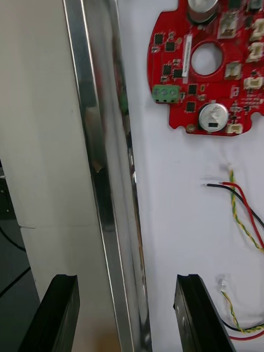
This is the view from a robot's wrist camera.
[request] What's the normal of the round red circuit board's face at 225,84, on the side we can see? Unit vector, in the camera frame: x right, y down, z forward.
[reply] [-0.28, 0.27, -0.92]
